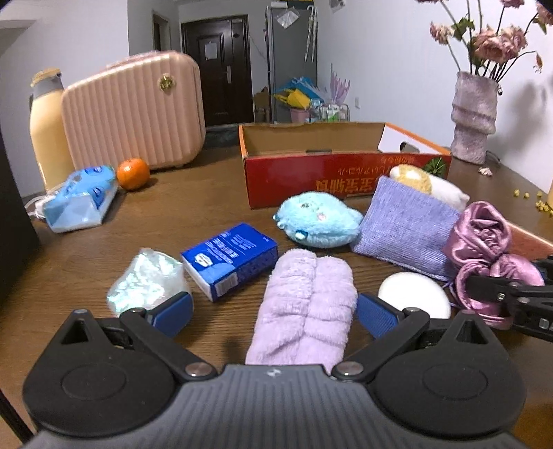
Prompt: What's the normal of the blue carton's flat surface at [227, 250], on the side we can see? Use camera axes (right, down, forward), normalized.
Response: [-0.05, -0.84, -0.54]

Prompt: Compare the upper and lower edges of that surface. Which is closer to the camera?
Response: Lower

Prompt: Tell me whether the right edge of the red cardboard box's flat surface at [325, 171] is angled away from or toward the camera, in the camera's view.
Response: Away

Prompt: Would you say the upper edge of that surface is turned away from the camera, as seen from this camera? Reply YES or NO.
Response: NO

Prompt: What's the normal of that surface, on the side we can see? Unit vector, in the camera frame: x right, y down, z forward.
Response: [0.15, 0.57, -0.81]

